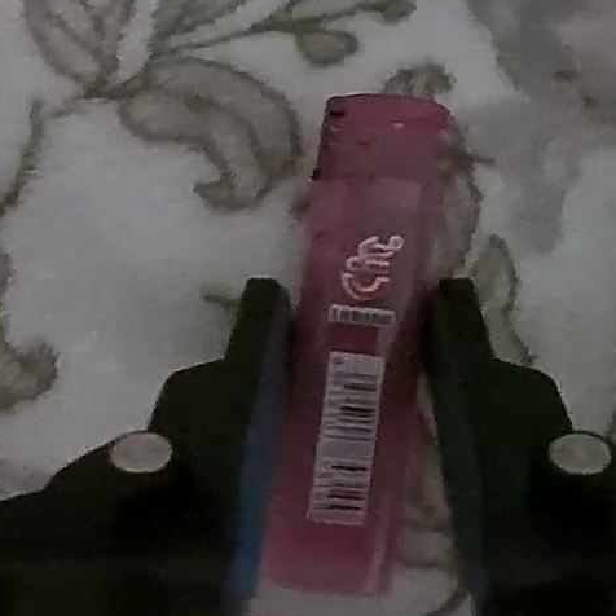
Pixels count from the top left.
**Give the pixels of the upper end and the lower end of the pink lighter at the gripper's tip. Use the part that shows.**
(378,94) and (335,597)

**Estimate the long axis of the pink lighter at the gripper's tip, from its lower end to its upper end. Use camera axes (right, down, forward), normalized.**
x=0.10, y=-0.99, z=0.13

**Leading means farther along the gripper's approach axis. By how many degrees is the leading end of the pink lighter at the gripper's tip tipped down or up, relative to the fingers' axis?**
Up by 52 degrees.

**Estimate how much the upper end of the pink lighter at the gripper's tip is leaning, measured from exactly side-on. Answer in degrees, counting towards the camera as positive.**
-5

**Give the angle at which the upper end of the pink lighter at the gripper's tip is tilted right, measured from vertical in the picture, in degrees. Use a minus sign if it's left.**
5

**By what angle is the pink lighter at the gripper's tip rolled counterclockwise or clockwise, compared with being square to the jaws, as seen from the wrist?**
Clockwise by 6 degrees.

